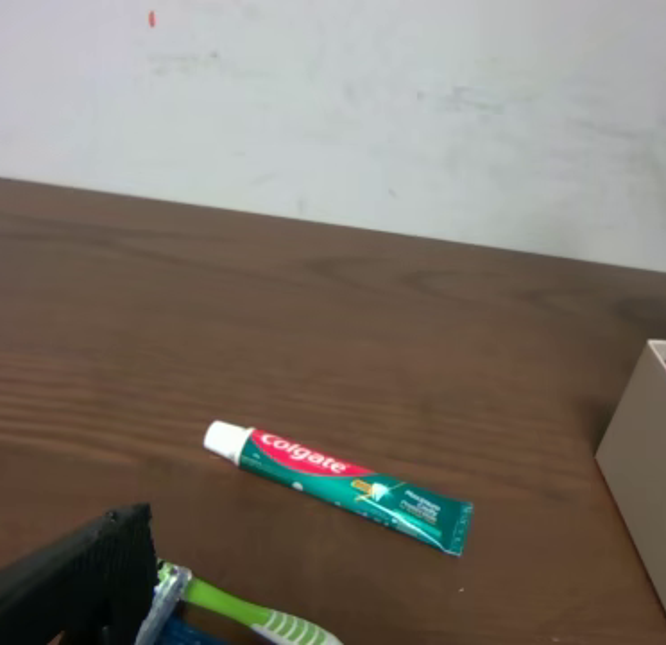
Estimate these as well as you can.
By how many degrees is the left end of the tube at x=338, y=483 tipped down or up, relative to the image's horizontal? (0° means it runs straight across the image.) 21 deg up
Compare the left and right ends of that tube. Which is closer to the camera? the right end
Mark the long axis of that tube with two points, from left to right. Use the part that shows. x=206, y=432 and x=468, y=531
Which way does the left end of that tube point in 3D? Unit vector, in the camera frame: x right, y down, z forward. [-0.91, -0.32, 0.25]
